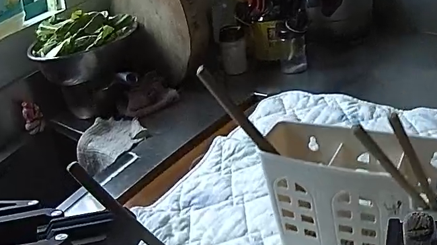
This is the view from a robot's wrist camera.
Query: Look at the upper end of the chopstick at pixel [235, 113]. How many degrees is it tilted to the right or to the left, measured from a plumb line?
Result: 28 deg left
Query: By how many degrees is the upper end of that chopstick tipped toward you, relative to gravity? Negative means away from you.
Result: 1
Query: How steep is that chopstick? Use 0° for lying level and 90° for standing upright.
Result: 62 deg
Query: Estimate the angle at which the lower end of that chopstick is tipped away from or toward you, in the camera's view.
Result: 24 deg away
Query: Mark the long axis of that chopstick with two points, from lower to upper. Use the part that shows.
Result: [275, 156] and [196, 69]
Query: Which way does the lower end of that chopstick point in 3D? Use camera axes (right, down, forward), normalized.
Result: (0.65, 0.66, 0.39)
